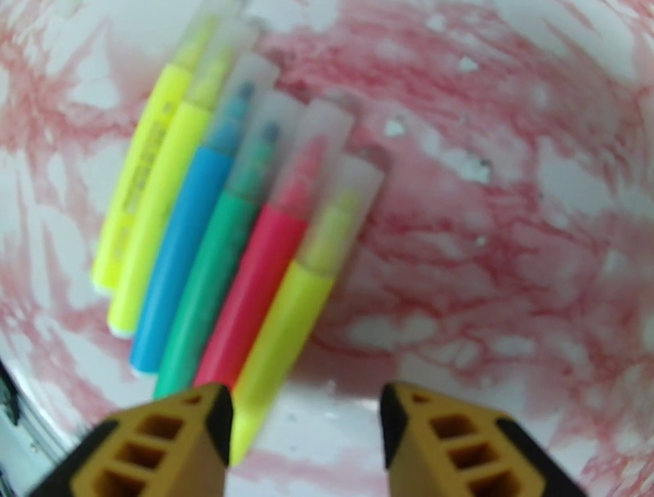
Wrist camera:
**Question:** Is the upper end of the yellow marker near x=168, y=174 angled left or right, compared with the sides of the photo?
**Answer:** right

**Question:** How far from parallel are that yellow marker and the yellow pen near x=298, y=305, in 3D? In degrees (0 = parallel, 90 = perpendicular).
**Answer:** 1 degree

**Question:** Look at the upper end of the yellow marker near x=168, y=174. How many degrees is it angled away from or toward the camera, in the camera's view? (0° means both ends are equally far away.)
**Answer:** toward the camera by 8 degrees

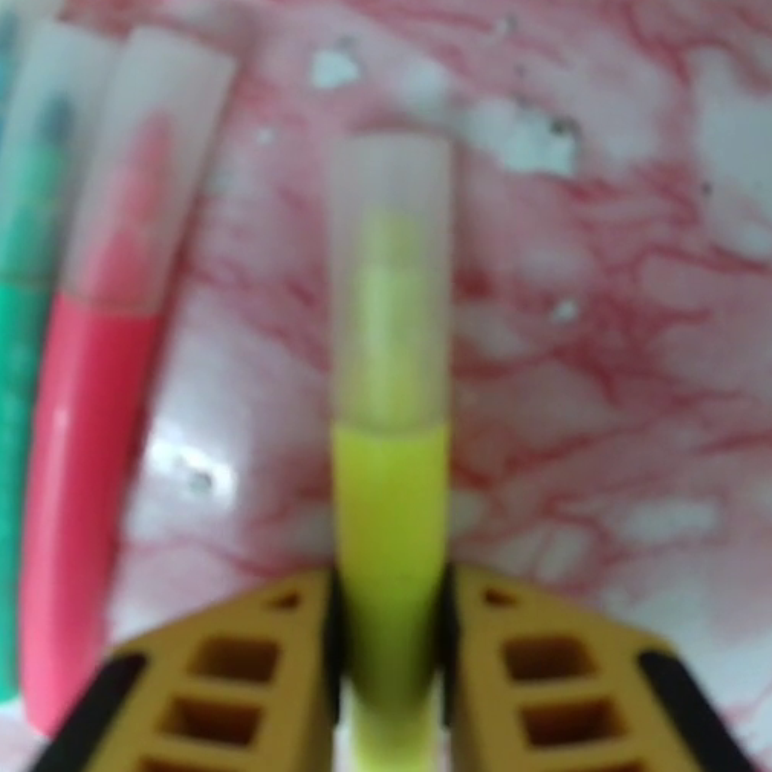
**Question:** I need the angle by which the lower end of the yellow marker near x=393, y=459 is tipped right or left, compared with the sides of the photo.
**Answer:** left by 1 degree

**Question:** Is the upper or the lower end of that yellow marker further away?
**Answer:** the lower end

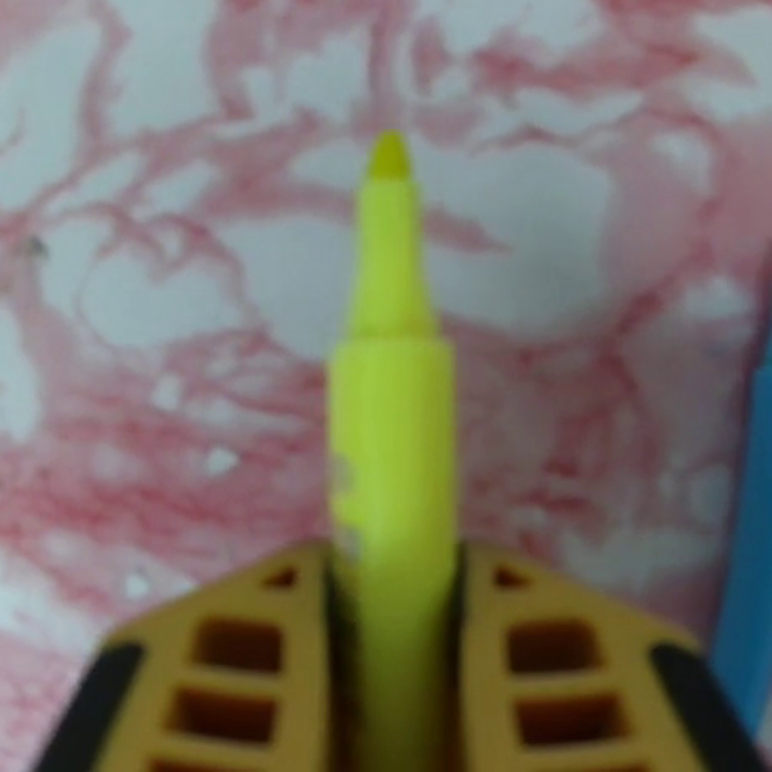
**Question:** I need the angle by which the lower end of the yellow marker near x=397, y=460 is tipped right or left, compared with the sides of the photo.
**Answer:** right by 1 degree

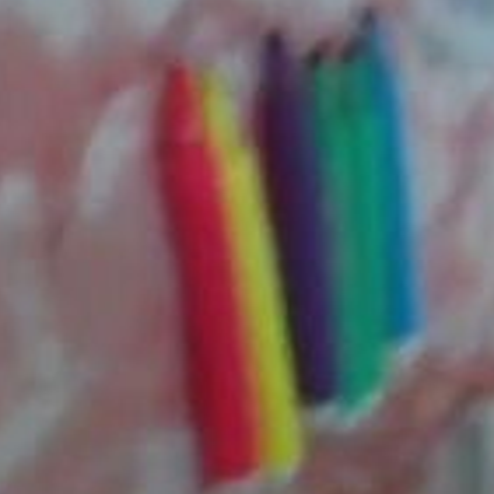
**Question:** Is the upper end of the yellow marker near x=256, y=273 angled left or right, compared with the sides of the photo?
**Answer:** left

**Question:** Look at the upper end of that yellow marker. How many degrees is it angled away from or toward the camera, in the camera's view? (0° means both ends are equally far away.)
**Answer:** toward the camera by 8 degrees

